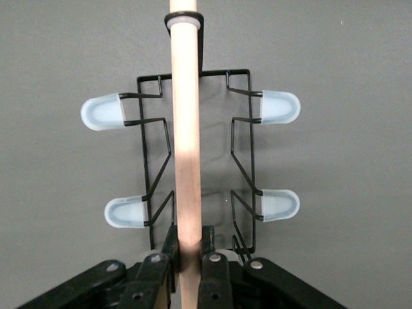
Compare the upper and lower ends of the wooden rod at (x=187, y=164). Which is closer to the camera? Upper
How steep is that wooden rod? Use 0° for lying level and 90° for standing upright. 0 deg
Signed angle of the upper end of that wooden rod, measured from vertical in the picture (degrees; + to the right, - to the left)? -1
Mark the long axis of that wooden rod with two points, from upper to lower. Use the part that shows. (x=184, y=22) and (x=190, y=308)
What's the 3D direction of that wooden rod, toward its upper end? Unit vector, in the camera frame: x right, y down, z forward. x=-0.01, y=-0.99, z=-0.12
